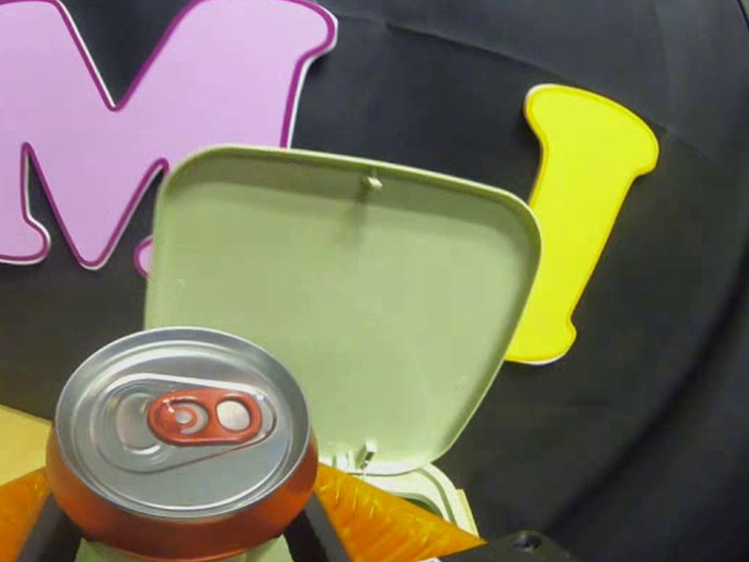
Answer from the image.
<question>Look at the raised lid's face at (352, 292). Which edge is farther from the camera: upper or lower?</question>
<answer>lower</answer>
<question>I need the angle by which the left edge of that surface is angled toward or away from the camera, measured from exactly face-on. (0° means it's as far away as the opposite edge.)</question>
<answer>toward by 5°</answer>
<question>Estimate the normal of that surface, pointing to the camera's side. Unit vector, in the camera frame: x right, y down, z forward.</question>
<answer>(0.13, 0.34, -0.93)</answer>
